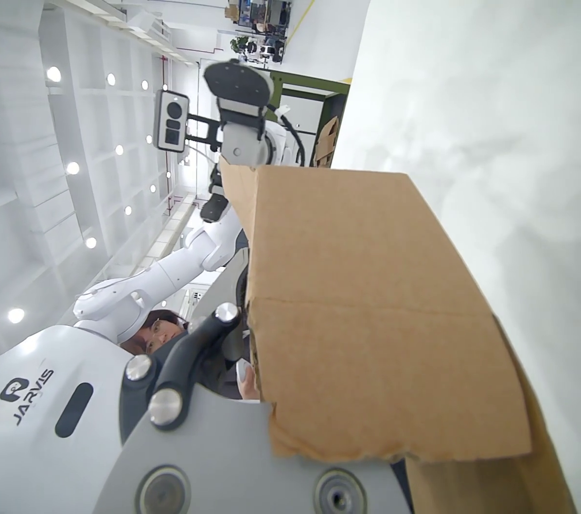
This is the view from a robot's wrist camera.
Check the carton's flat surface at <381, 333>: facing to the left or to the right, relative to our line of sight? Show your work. Normal (right, down, forward): x=0.13, y=-0.59, z=-0.80
Result: Right.
